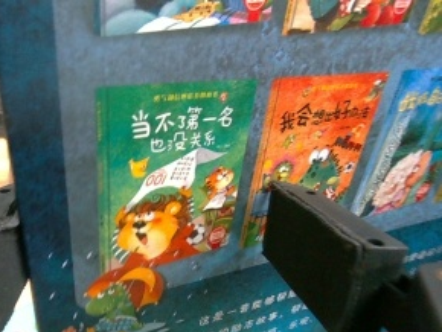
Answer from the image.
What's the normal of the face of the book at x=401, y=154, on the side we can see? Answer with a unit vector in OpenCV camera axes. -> (0.55, 0.33, -0.76)
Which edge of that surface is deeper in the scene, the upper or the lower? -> lower
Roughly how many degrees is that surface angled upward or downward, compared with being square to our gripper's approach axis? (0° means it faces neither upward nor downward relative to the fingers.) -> down by 6°
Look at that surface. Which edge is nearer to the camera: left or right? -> left
